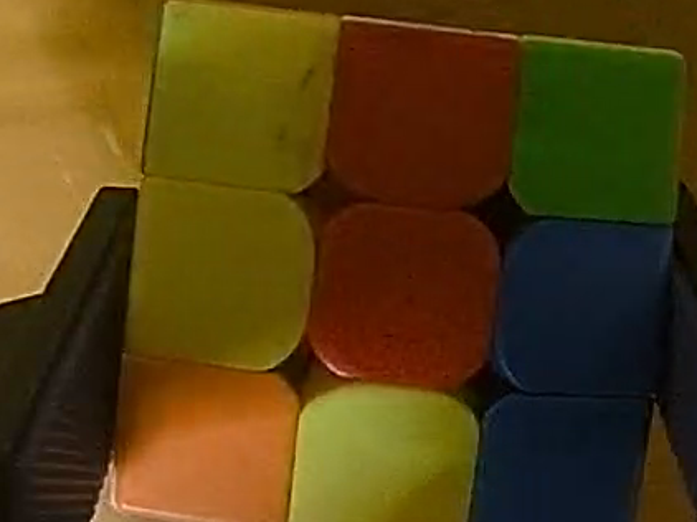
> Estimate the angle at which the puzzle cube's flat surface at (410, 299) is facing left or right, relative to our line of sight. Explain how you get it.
Normal (right, down, forward): [0.01, 0.10, -1.00]
Result: right by 4°
